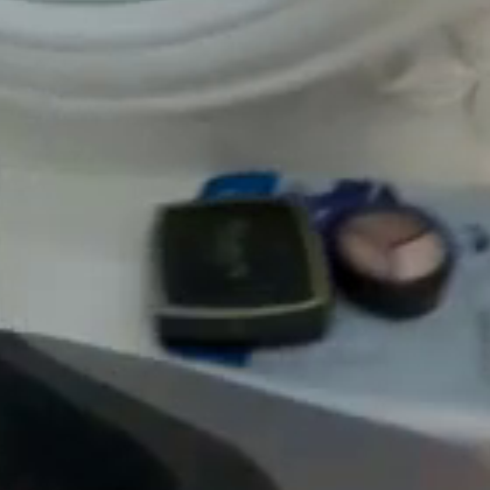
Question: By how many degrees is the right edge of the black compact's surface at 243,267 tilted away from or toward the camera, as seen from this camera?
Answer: 0 deg

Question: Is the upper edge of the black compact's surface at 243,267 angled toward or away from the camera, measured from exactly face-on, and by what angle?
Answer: away by 43 deg

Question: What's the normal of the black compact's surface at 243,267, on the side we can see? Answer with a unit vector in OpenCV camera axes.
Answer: (0.00, -0.70, -0.71)

